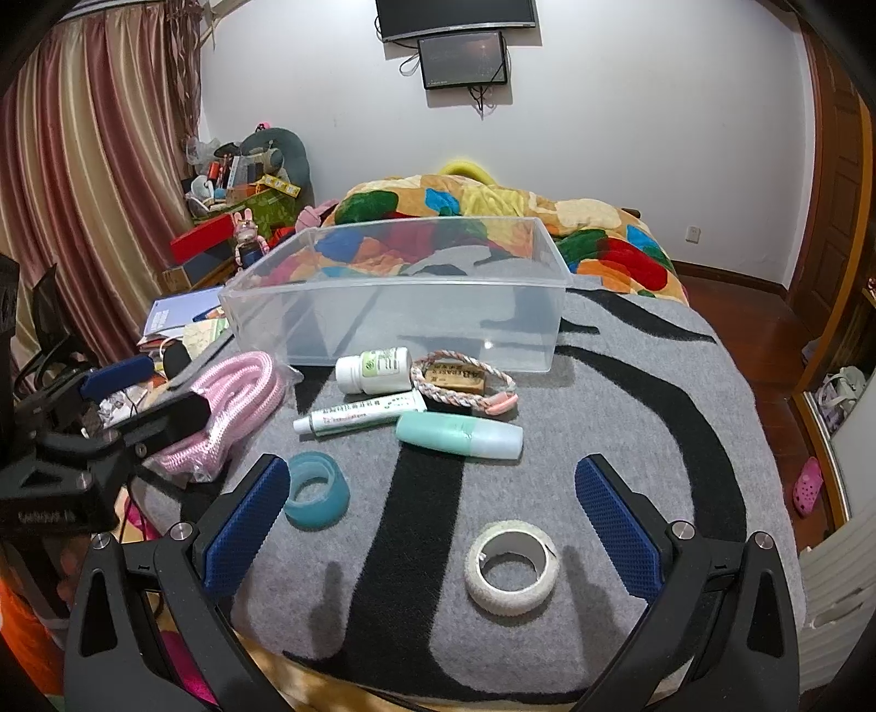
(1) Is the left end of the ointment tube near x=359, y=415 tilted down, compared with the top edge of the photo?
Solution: yep
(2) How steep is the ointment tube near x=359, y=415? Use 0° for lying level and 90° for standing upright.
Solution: 2°
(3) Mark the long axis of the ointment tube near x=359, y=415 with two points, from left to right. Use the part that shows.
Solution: x=294, y=430 and x=424, y=398
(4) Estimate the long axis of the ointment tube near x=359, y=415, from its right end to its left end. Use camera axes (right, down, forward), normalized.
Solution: [-0.95, 0.22, -0.23]
